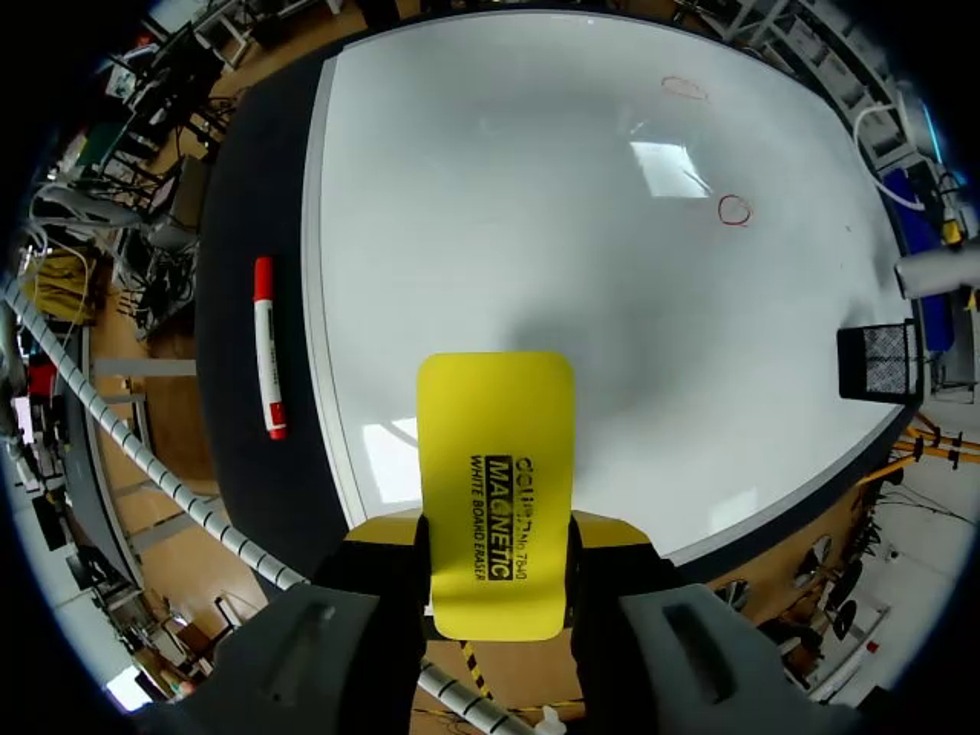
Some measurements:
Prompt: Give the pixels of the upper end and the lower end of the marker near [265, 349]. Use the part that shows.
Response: [264, 257] and [278, 439]

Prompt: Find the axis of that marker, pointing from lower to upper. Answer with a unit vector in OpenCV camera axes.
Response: [-0.17, -0.99, 0.03]

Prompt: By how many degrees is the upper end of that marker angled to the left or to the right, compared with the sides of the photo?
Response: Left by 4 degrees.

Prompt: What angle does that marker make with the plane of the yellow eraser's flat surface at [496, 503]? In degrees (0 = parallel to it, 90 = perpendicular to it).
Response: 4 degrees.

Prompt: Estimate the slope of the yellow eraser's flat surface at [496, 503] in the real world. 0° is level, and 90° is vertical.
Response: 6 degrees.

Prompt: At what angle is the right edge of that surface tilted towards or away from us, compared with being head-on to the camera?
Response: Towards by 1 degree.

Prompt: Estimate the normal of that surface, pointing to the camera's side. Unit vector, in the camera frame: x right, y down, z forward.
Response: [-0.04, -0.09, -0.99]

